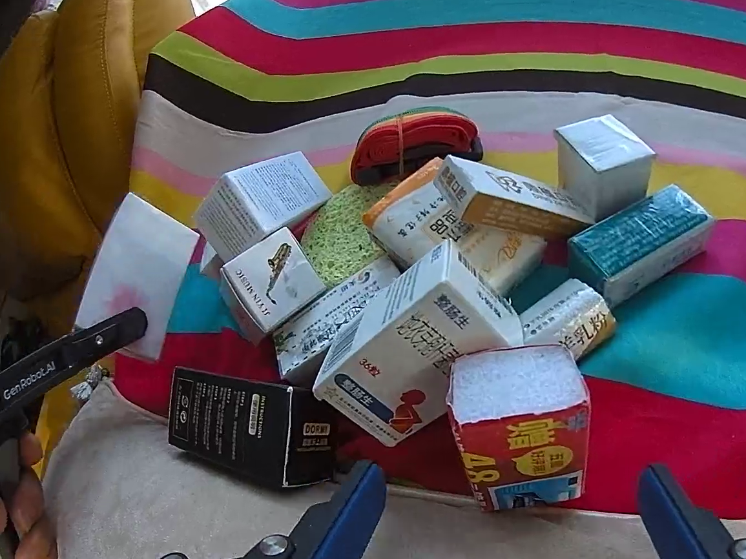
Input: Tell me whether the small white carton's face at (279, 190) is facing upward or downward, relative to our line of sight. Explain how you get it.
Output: Normal (right, down, forward): [0.72, -0.50, -0.48]
Result: up
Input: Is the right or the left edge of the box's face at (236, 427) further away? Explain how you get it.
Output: Normal (right, down, forward): [-0.43, -0.35, -0.83]
Result: left
